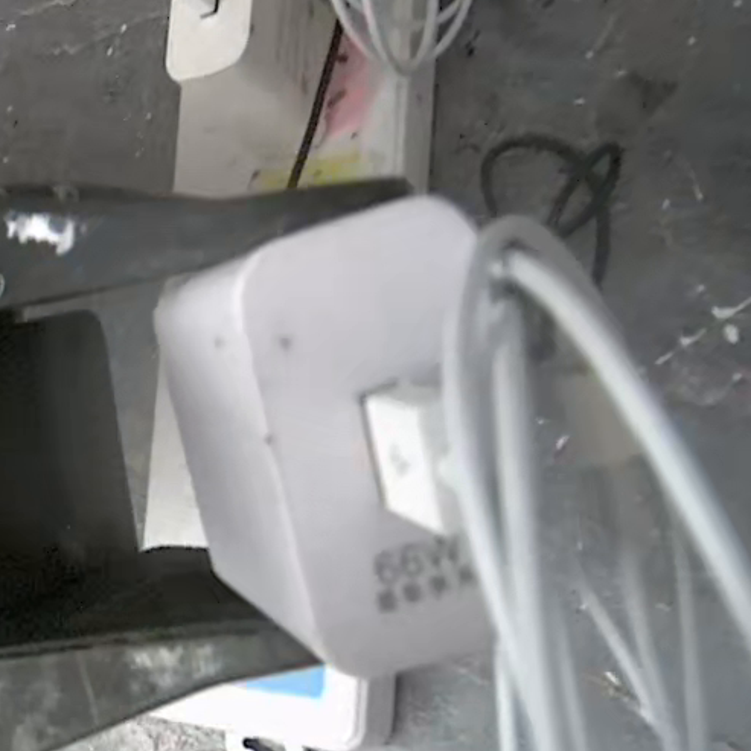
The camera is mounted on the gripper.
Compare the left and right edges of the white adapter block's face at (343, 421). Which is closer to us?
Left

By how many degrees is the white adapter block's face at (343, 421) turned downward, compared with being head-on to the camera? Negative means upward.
2

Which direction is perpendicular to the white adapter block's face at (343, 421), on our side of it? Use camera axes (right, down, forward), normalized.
(0.42, -0.01, -0.91)

